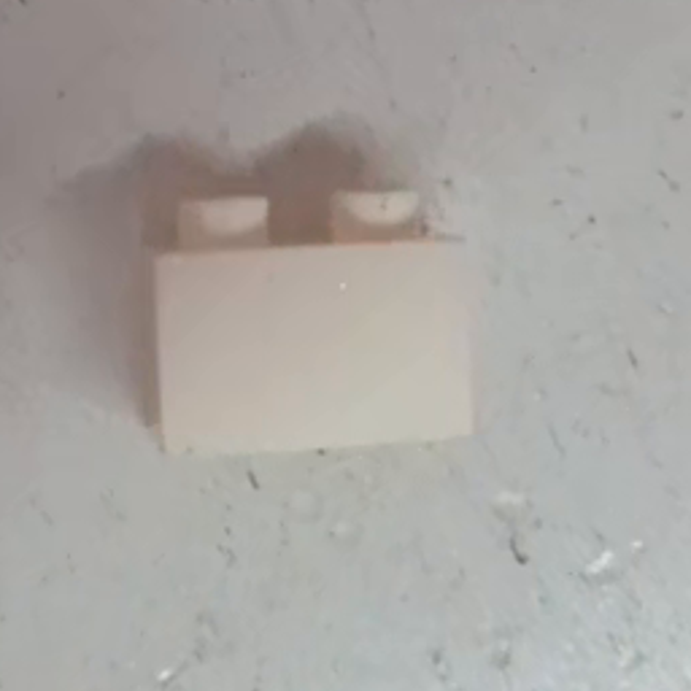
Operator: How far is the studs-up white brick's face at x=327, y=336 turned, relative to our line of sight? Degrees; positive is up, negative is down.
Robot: -8
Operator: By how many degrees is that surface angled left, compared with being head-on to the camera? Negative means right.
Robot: -11
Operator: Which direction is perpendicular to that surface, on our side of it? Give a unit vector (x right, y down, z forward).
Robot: (0.19, 0.14, -0.97)
